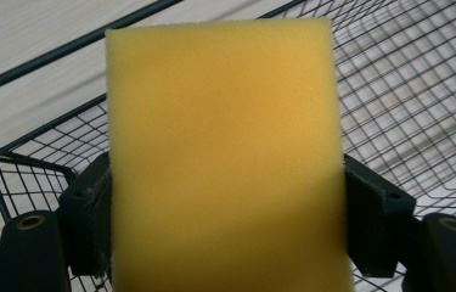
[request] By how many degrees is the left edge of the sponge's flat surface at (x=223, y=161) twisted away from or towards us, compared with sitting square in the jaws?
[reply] 0°
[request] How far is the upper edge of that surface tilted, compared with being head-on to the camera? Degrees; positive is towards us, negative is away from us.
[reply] 4
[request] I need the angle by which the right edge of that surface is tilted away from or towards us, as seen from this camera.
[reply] away by 6°
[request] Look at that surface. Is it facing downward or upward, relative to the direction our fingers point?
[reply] up
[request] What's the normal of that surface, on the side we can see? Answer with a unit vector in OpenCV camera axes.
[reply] (0.12, 0.01, -0.99)
